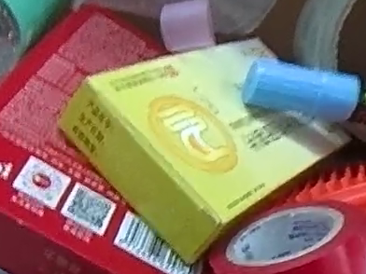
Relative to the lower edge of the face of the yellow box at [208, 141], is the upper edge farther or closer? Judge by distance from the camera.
farther
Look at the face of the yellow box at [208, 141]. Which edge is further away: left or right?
the right edge
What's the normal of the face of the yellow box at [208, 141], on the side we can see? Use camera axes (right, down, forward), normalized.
(0.53, -0.68, -0.50)
